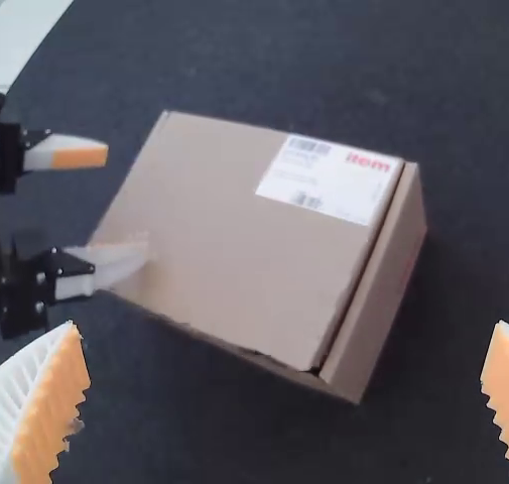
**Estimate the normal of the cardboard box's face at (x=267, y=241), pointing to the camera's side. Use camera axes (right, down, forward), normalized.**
x=-0.37, y=-0.40, z=-0.84

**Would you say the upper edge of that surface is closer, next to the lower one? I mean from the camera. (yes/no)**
No.

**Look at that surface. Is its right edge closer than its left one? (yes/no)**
Yes.

